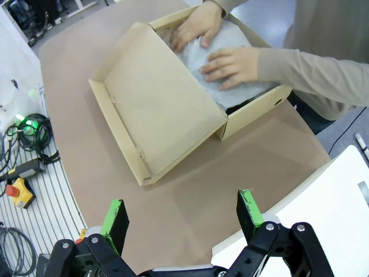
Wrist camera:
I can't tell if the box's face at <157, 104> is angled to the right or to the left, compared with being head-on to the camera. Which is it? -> Left.
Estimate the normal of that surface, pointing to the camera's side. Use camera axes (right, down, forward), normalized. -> x=-0.53, y=0.01, z=-0.85
